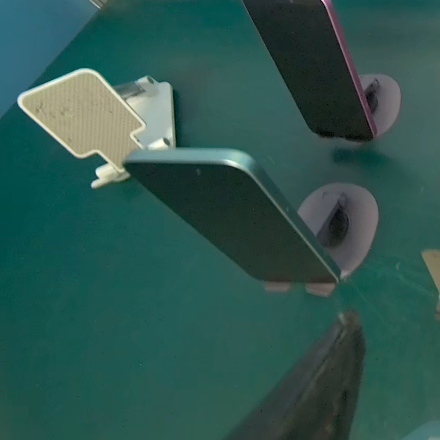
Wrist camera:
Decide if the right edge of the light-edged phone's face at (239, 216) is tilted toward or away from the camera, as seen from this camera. Toward.
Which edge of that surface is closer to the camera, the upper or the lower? Upper.
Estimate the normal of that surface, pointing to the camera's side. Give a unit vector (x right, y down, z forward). (-0.41, 0.83, -0.38)
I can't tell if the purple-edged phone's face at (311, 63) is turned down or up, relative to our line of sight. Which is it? Down.
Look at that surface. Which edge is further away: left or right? Left.
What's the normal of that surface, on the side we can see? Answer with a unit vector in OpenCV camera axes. (-0.51, 0.80, -0.31)
